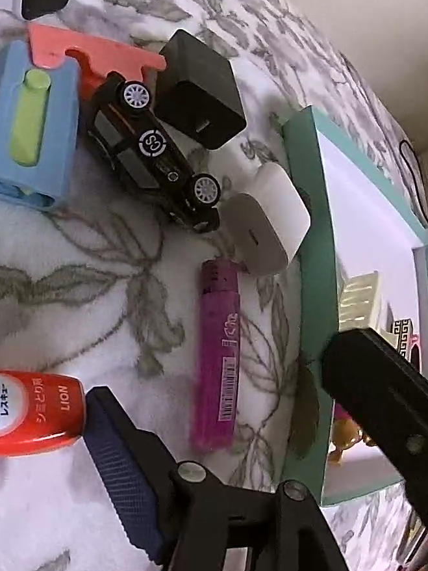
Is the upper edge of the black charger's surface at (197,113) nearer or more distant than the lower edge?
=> nearer
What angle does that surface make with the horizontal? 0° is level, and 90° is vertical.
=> 85°
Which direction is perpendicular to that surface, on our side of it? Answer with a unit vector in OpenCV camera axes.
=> [-0.06, 0.90, -0.43]
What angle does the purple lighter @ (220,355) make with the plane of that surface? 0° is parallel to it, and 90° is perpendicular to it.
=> 77°
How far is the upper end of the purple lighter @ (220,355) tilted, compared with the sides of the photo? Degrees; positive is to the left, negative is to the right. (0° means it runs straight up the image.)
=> -2
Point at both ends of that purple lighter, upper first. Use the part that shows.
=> (218,258) and (211,453)
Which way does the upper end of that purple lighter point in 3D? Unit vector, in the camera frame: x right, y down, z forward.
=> [-0.04, -0.97, 0.23]
